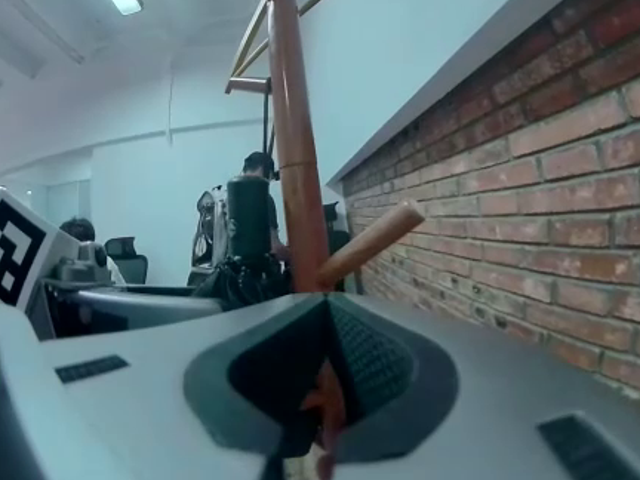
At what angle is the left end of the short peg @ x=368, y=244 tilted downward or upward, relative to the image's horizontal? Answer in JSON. {"direction": "down", "degrees": 37}
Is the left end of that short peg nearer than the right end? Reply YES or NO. NO
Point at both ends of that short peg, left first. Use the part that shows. x=316, y=283 and x=418, y=204
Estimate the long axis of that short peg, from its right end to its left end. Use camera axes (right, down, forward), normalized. [-0.57, 0.51, 0.64]
